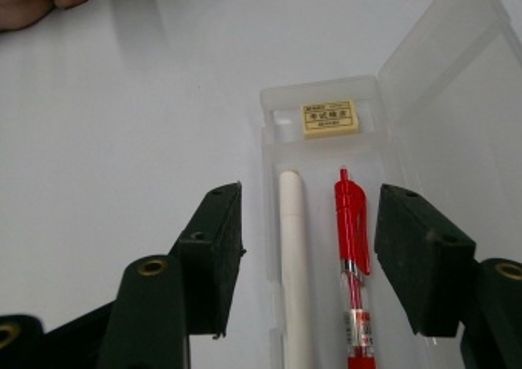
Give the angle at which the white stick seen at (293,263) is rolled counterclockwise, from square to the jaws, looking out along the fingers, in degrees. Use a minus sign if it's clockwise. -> 2
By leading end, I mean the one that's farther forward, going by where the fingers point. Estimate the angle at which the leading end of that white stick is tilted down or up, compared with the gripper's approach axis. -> up by 47°
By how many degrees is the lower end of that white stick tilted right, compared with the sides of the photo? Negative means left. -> 2
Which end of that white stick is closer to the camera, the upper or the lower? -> lower
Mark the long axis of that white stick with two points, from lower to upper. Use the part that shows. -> (298,368) and (289,171)
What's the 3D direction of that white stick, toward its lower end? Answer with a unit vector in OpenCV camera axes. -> (0.00, 0.90, -0.44)
